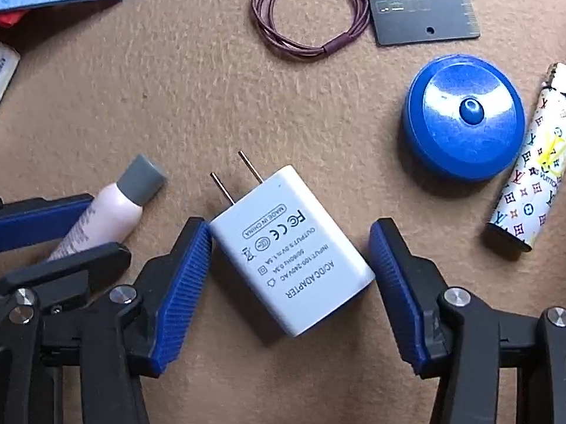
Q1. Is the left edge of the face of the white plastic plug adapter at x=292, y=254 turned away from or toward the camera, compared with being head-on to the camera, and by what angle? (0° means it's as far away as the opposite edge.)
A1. away by 5 deg

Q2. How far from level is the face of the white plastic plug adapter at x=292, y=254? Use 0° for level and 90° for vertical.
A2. 1 deg

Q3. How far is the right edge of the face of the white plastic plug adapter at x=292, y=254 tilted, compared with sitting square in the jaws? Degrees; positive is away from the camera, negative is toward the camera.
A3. -6

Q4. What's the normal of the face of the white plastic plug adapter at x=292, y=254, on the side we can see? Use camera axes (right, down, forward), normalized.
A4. [-0.12, -0.08, -0.99]

